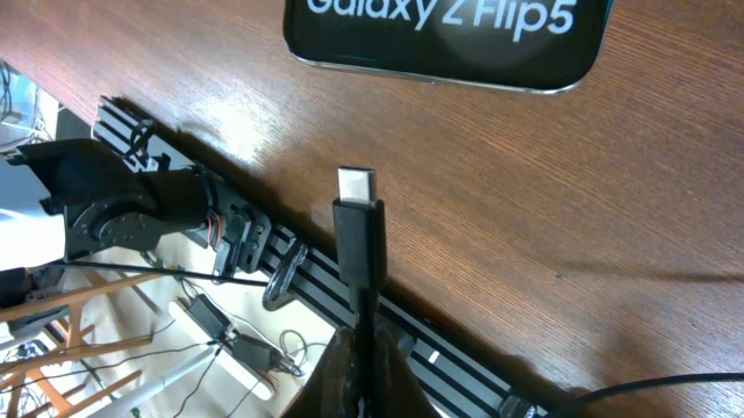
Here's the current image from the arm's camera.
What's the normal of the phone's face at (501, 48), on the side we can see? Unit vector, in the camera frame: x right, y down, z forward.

[-0.32, 0.15, -0.93]

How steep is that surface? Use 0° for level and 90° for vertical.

7°.

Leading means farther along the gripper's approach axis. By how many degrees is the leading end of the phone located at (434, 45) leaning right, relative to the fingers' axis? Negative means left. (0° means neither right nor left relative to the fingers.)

-72

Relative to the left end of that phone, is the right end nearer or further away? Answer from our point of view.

Nearer.

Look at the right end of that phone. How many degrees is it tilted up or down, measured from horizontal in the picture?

3° down.

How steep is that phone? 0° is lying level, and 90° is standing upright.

8°.

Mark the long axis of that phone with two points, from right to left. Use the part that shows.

(598, 54) and (284, 38)

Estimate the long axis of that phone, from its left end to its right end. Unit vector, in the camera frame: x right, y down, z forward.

[0.95, 0.17, -0.27]

